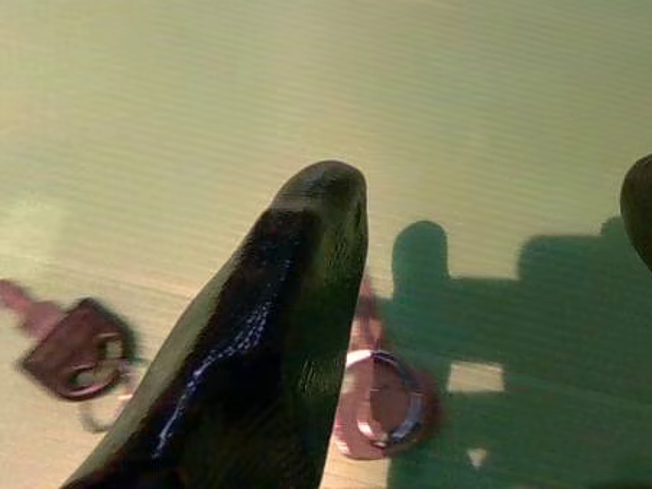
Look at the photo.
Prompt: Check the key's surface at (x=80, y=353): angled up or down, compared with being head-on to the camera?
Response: Up

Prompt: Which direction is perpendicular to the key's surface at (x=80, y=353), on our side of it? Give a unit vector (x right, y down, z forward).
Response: x=0.02, y=-0.34, z=-0.94

